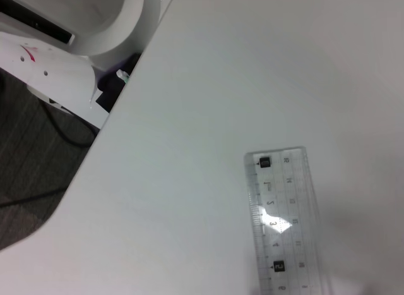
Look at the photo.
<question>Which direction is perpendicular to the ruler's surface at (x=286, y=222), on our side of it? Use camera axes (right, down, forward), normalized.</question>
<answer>[-0.17, 0.00, -0.99]</answer>
